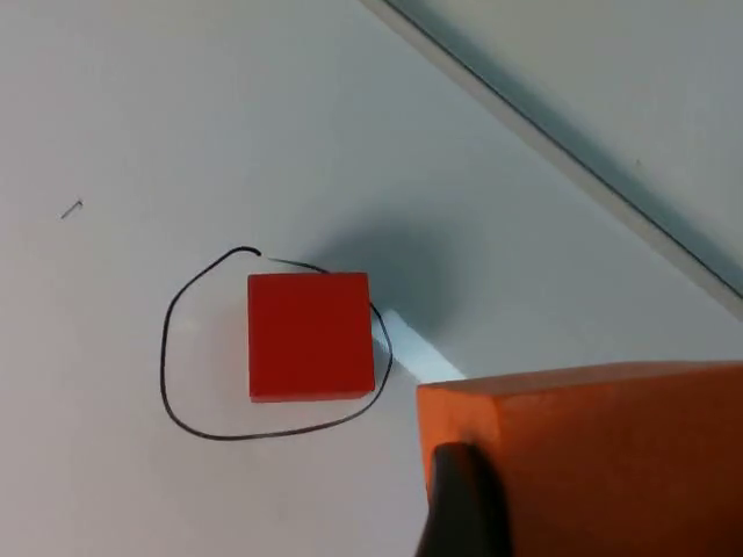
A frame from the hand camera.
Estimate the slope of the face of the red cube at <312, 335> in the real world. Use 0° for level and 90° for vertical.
4 deg
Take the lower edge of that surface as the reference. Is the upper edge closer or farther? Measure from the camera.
farther
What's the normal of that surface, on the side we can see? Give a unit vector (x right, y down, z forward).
[0.09, -0.22, -0.97]
